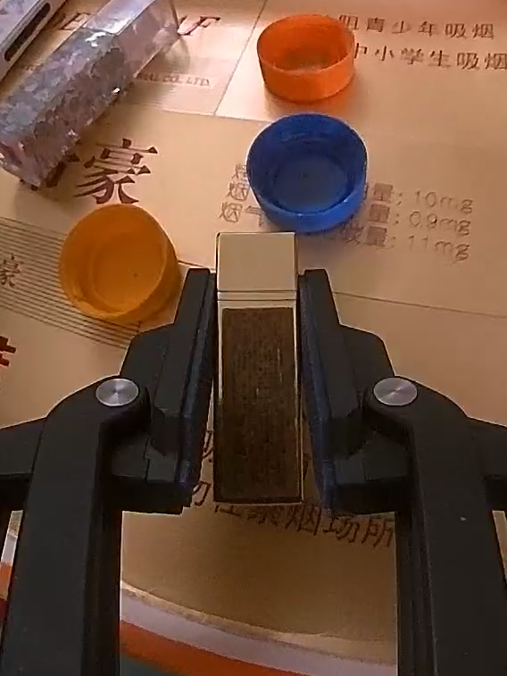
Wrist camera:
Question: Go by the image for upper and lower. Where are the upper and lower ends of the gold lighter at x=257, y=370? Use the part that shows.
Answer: x=251, y=232 and x=262, y=506

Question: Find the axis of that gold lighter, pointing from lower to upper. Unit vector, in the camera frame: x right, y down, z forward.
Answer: x=-0.03, y=-0.97, z=0.25

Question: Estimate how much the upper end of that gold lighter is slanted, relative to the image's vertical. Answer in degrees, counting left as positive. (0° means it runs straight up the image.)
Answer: 2

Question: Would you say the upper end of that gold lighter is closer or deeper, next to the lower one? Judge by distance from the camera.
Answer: Deeper.

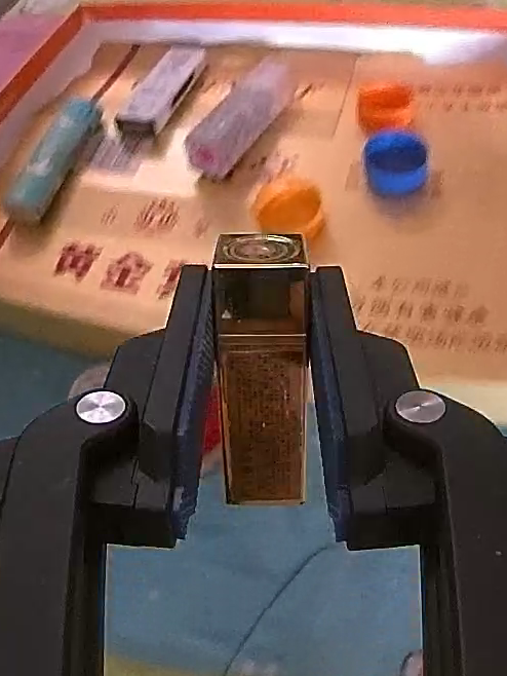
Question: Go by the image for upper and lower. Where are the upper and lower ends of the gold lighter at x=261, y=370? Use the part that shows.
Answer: x=257, y=232 and x=266, y=506

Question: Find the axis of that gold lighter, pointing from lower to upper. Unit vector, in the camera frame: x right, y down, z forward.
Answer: x=-0.03, y=-1.00, z=-0.08

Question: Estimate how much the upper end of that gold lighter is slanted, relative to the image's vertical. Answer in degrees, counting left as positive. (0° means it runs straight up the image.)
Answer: 2

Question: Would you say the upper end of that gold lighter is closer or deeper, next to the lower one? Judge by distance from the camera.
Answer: Closer.

